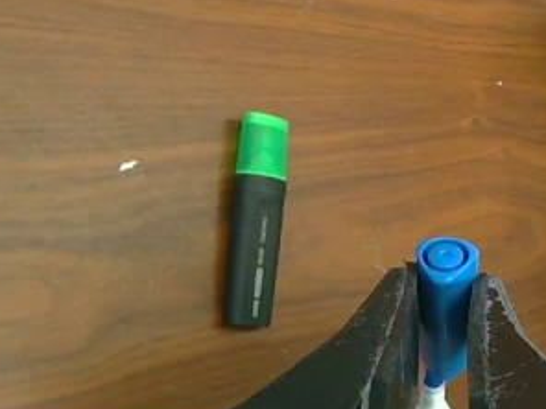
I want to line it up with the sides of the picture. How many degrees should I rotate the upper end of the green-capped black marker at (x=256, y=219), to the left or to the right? Turn it to the left by 5 deg.
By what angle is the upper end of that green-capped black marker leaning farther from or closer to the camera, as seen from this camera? Farther from the camera by 7 deg.
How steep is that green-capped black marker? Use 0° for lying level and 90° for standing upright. 3 deg.
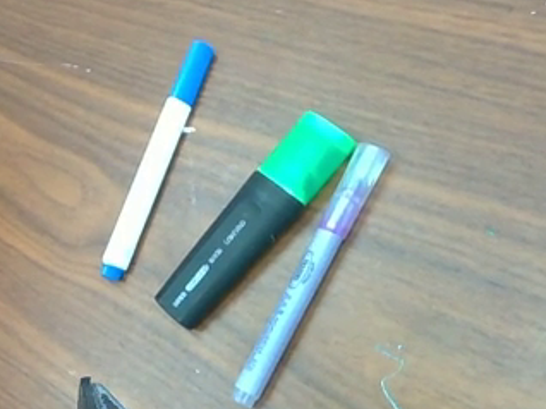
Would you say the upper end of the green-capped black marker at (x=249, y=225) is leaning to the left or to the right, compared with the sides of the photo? To the right.
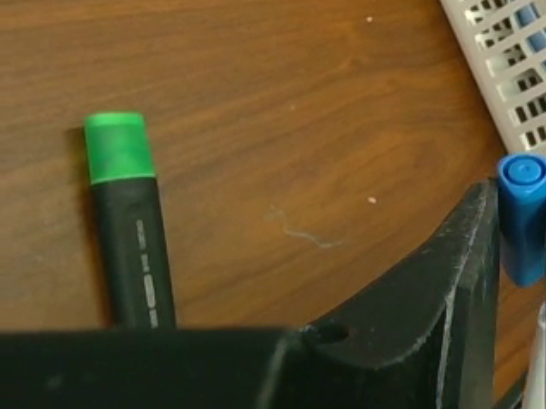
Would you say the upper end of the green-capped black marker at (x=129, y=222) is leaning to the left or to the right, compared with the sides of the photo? To the left.
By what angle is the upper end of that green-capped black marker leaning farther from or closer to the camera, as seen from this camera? Farther from the camera by 7 deg.
